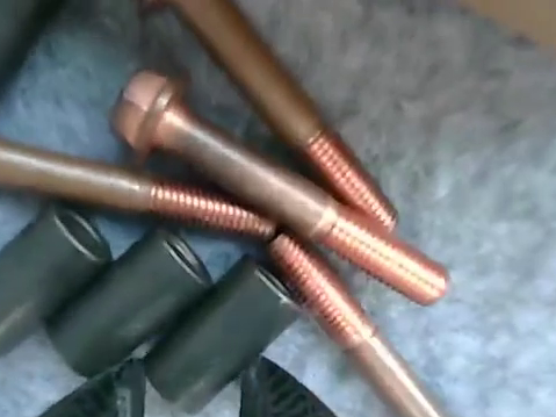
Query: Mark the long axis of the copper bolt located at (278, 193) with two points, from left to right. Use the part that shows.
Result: (121, 96) and (444, 293)
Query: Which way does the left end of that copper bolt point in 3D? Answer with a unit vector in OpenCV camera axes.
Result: [-0.84, -0.52, -0.12]
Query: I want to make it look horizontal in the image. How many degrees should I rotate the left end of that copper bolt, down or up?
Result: Turn it 31 degrees down.
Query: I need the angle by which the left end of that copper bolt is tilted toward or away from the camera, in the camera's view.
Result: 7 degrees toward.
